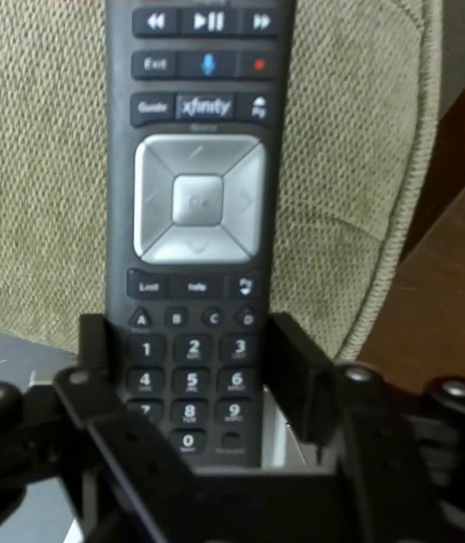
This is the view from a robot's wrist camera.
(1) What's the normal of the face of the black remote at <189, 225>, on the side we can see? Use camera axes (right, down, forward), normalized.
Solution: x=0.23, y=0.23, z=-0.95
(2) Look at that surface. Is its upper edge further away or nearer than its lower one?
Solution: Nearer.
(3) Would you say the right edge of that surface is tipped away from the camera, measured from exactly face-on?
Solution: Yep.
